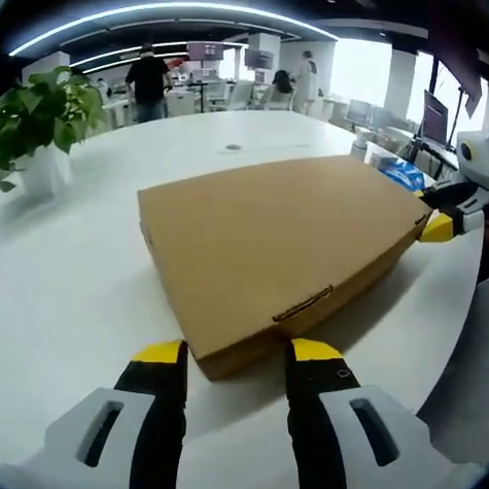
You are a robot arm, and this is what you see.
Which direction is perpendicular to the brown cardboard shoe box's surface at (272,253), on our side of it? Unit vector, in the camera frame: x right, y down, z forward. (0.06, -0.70, -0.71)
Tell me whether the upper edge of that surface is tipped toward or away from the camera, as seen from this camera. Away from the camera
